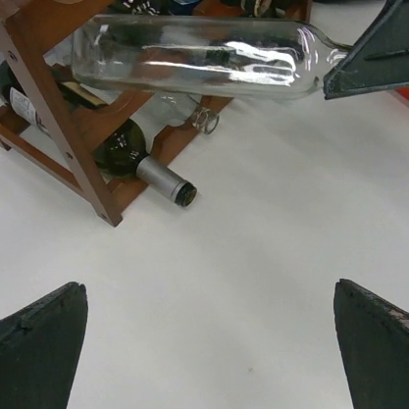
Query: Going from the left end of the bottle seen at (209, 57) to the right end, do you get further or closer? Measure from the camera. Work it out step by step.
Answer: Ends: right (346, 63); left (69, 51)
Axis, left to right (right, down, forward): x=0.92, y=0.16, z=-0.37
Result: closer
